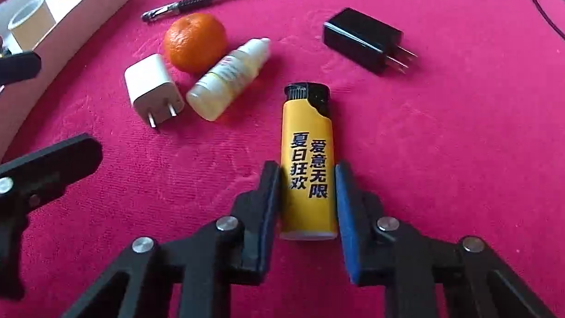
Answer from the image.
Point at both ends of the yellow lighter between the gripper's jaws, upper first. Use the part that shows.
304,82 and 310,239
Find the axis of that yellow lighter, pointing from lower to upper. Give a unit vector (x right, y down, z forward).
x=0.02, y=-0.88, z=0.47
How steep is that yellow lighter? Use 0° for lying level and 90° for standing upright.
2°
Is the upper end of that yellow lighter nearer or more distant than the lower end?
more distant
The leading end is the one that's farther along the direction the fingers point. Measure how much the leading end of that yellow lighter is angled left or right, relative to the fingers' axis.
2° left
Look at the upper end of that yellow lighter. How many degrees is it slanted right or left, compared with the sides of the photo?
2° left
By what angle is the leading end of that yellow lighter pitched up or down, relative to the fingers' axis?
34° up
